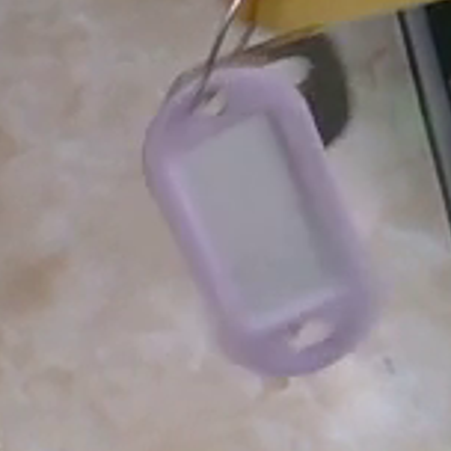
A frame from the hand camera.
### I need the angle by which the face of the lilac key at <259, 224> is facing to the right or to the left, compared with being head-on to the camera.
8° right

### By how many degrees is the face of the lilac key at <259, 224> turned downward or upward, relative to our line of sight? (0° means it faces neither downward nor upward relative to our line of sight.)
18° down

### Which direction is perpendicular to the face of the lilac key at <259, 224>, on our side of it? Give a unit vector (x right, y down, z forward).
(0.11, 0.31, -0.94)

